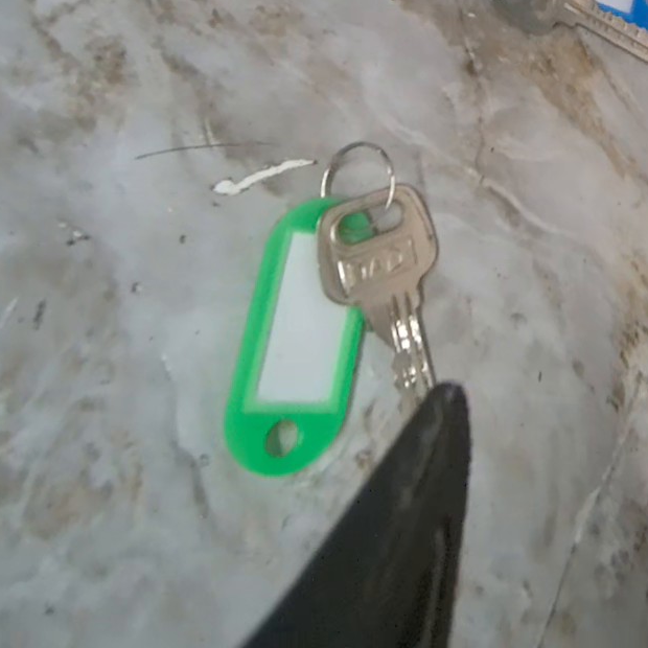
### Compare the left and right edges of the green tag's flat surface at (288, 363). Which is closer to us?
Left

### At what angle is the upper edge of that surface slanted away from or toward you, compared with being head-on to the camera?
Toward by 6°

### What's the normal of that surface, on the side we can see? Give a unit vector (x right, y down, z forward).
x=0.17, y=0.06, z=-0.98

